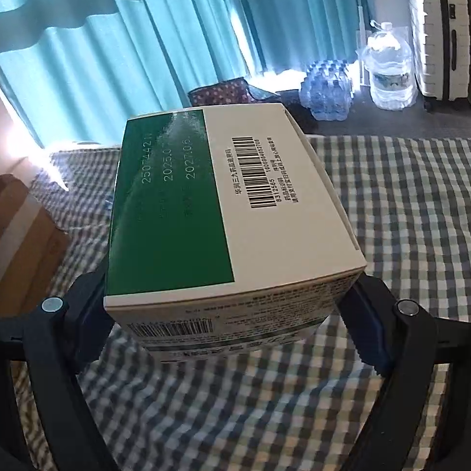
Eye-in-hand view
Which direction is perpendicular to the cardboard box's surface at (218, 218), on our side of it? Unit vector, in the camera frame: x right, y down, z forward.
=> x=0.00, y=-0.51, z=-0.86
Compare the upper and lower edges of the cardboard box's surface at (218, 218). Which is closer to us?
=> Lower.
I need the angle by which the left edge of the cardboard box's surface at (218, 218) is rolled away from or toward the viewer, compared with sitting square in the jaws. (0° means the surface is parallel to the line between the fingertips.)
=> Away by 1°.
